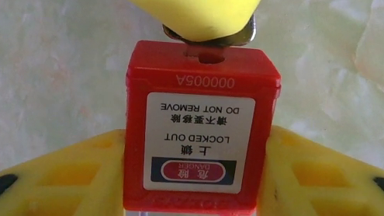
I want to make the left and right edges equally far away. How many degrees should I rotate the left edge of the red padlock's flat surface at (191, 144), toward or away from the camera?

Turn it away from the camera by 2 degrees

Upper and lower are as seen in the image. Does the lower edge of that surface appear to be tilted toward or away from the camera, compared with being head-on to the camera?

Away

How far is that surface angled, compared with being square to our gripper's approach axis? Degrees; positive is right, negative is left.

2

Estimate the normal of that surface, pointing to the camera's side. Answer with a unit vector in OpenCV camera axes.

x=0.03, y=0.55, z=-0.83

